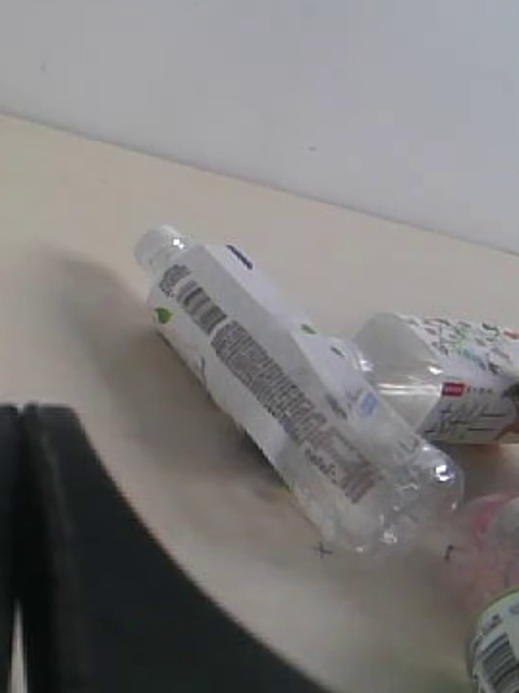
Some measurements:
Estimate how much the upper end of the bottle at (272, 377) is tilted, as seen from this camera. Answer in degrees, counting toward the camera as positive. -28
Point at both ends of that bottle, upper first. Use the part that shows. (147, 233) and (415, 539)
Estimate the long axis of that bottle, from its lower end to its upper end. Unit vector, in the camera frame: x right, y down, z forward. [-0.57, -0.66, 0.48]
